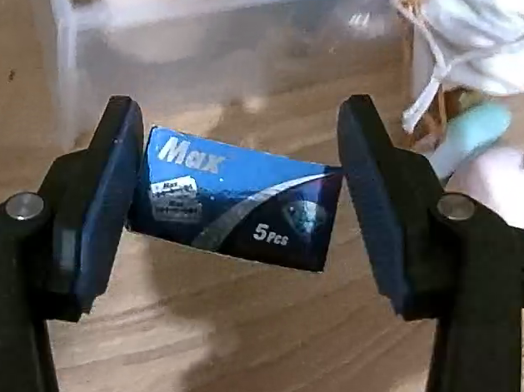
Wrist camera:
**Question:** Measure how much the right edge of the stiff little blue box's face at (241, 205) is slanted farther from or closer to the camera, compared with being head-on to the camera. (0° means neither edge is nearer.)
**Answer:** 3 deg closer.

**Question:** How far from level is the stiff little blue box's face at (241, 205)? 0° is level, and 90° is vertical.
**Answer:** 31 deg.

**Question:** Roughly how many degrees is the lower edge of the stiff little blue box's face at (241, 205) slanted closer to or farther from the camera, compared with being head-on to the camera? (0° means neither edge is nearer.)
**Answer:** 1 deg farther.

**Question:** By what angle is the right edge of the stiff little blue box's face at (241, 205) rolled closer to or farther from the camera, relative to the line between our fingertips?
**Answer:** 4 deg closer.

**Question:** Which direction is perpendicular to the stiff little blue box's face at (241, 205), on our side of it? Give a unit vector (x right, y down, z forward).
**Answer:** [-0.01, 0.01, -1.00]

